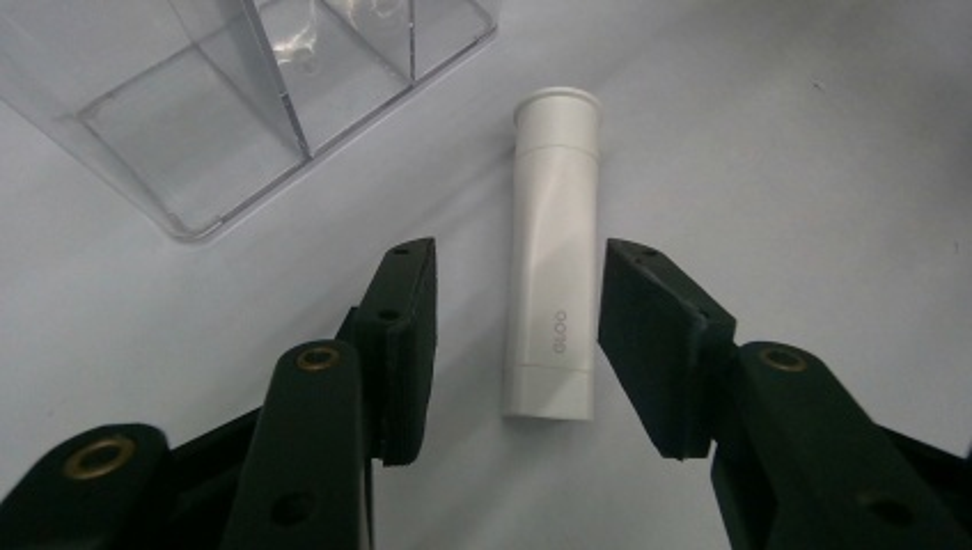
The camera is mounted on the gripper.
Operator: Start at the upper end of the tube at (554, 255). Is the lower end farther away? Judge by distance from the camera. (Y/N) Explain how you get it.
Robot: Ends: lower (552, 418); upper (555, 88)
Axis, upper to lower (right, down, forward): (-0.04, 0.97, -0.24)
Result: N
